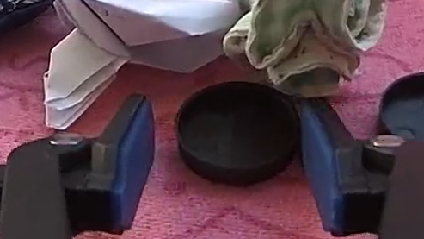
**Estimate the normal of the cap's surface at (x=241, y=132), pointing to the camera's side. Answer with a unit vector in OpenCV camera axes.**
(0.05, -0.78, -0.62)

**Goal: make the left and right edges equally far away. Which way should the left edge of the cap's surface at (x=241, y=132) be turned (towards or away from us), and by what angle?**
Turn it away from us by 7 deg

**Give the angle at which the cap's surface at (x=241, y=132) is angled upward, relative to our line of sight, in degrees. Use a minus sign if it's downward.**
51

